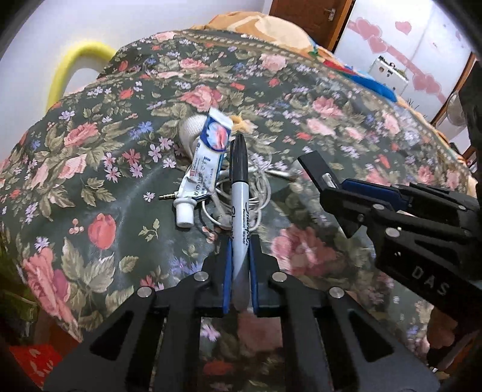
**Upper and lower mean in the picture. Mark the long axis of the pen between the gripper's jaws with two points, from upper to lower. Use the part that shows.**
238,134 and 241,311

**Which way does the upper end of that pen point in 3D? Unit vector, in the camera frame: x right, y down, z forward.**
x=-0.02, y=-0.92, z=0.40

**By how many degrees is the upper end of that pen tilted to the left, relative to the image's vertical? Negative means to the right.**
1

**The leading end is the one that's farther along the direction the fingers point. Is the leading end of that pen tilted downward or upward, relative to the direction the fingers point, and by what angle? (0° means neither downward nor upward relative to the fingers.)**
upward by 51°

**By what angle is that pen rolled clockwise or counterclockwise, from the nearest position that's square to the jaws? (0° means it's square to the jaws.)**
counterclockwise by 2°

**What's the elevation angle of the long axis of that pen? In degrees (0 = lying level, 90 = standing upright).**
9°

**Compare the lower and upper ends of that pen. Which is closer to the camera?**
the lower end

